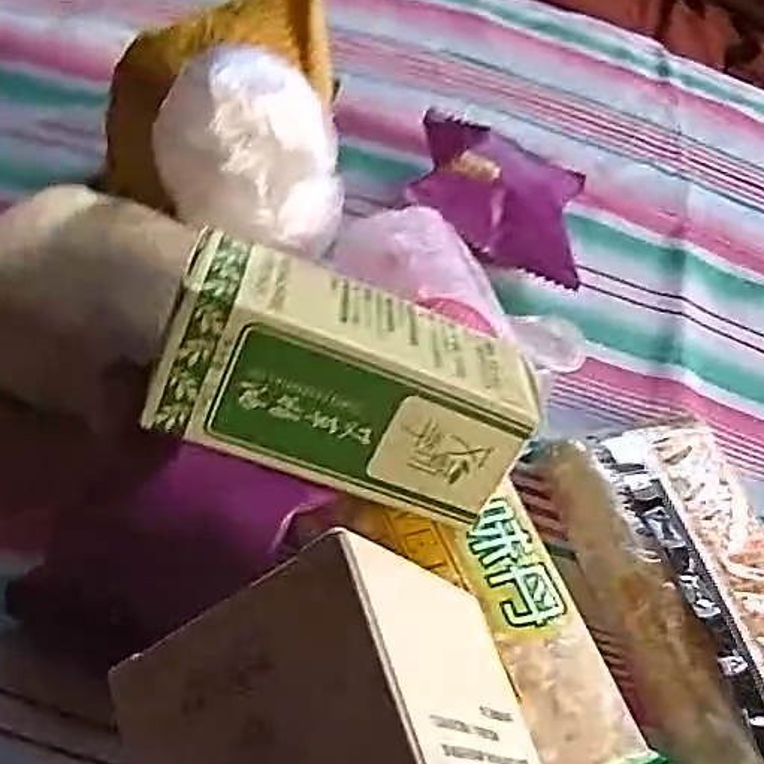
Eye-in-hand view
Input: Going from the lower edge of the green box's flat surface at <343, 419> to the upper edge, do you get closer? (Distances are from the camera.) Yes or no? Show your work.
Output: Normal (right, down, forward): (0.04, 0.48, -0.88)
Result: yes
